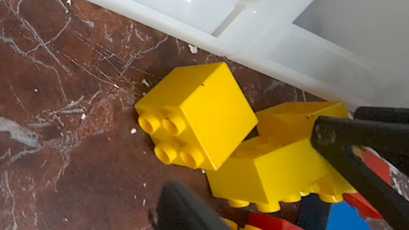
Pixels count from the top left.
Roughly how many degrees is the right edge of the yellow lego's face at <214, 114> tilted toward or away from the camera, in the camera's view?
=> 49 deg away from the camera
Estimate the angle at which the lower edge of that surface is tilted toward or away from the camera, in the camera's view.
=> 3 deg toward the camera
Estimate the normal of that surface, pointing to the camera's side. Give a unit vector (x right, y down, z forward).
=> [0.75, -0.04, -0.67]
